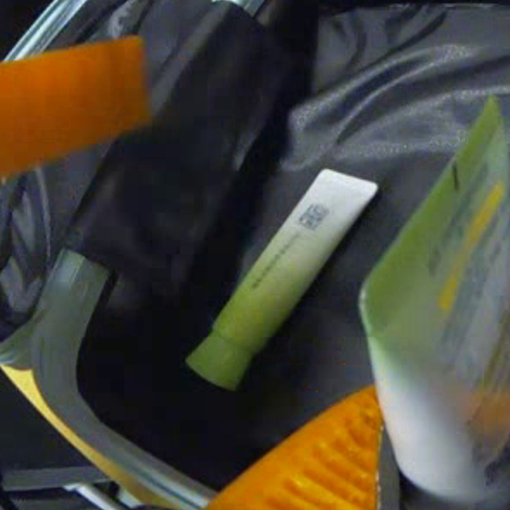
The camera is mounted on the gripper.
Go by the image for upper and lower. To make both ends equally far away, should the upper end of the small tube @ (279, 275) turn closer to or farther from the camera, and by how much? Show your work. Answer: Ends: upper (353, 171); lower (208, 381)
Axis, lower to upper (right, down, forward): (0.54, -0.84, 0.04)
Result: turn it 2 degrees closer to the camera
